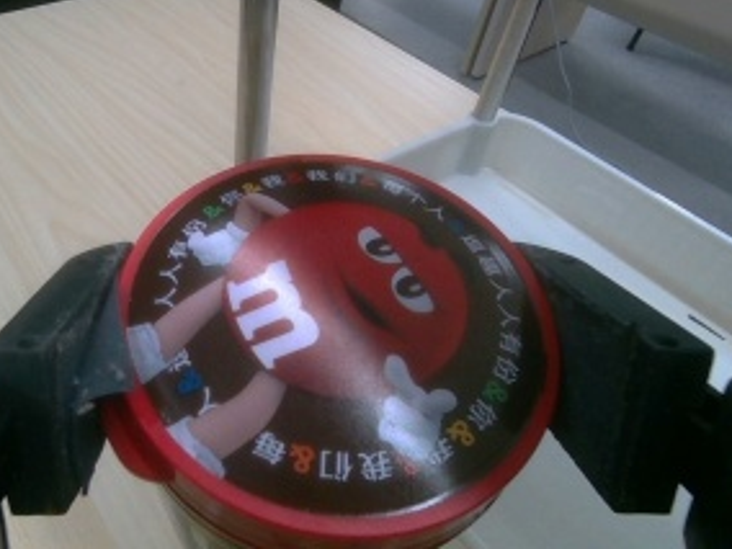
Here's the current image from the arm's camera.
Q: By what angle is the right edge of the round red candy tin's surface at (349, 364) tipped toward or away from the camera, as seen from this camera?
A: Away from the camera by 12°
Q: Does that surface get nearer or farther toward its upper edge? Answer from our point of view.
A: Farther
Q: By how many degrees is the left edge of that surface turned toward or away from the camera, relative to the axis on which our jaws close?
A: Toward the camera by 3°
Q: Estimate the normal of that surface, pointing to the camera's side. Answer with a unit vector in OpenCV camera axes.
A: (0.20, -0.54, -0.81)
